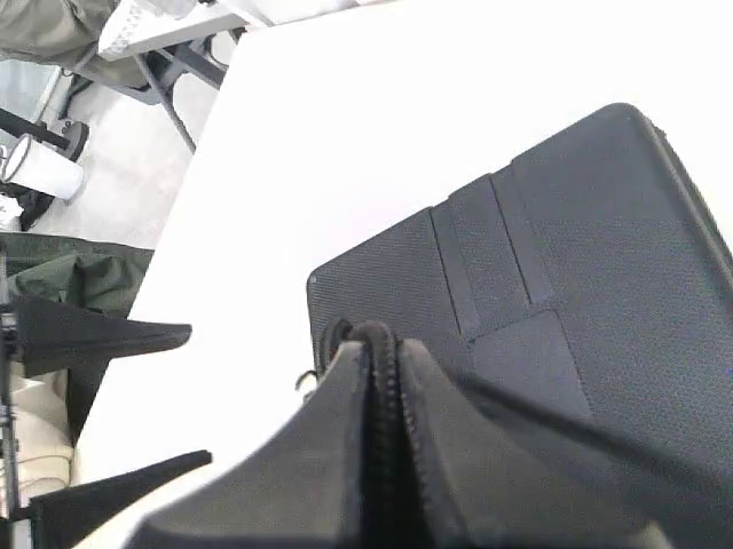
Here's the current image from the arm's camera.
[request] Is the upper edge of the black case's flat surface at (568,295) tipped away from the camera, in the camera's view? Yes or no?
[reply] yes
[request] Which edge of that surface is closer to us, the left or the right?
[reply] right
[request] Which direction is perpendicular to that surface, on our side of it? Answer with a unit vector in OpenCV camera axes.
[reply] [-0.61, -0.30, -0.73]
